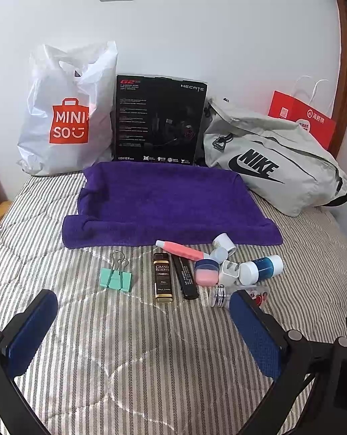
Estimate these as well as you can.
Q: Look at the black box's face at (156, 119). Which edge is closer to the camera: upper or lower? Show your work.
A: Normal (right, down, forward): [0.13, 0.66, -0.74]
Result: The upper edge
